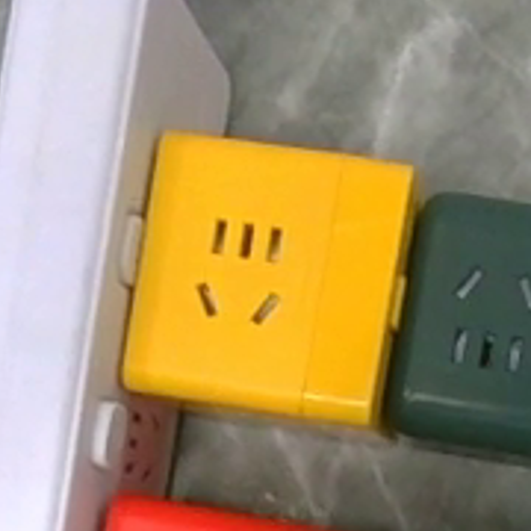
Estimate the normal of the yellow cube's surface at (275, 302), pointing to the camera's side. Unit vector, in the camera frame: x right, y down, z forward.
[-0.19, -0.21, -0.96]
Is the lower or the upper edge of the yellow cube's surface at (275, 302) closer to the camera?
lower
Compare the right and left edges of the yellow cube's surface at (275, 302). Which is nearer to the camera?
right
